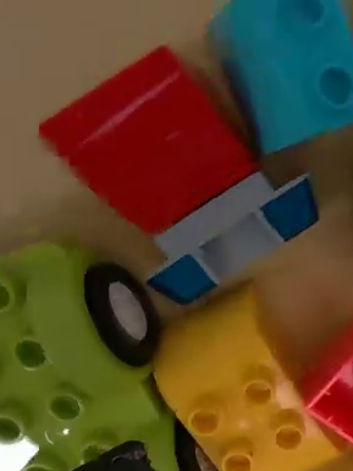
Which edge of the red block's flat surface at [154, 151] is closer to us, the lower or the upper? the upper edge
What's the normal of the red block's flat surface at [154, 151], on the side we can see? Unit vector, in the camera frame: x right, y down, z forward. (0.06, 0.48, -0.88)
